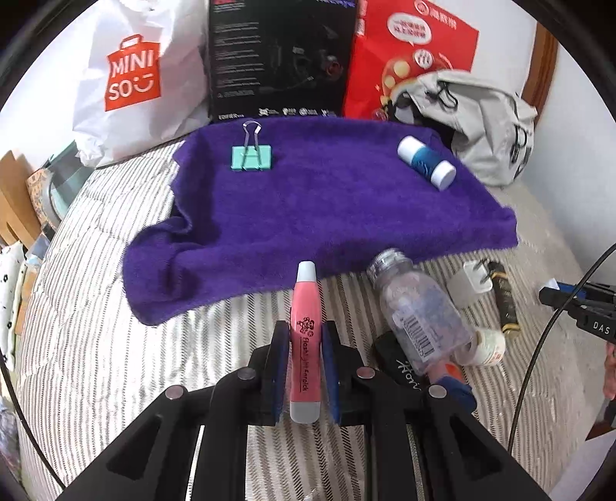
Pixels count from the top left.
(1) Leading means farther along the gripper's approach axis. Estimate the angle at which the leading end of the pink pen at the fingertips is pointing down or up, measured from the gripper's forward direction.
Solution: 52° up
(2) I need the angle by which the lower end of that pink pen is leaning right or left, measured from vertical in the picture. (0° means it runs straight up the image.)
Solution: 0°
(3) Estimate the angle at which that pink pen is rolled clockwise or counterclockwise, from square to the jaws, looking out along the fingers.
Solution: 0°
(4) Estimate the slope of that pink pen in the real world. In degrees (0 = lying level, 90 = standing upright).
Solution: 10°
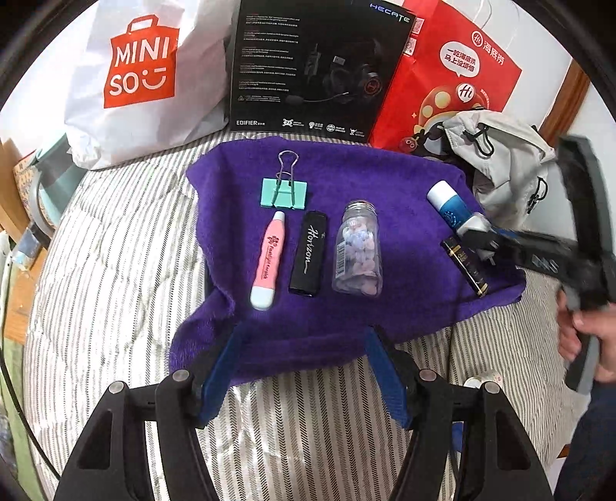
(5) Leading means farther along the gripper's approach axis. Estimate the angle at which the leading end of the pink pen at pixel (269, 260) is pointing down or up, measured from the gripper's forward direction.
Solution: 44° up
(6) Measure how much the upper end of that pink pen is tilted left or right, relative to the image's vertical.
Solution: 12° right
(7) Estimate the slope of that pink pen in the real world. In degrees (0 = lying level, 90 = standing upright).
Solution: 0°
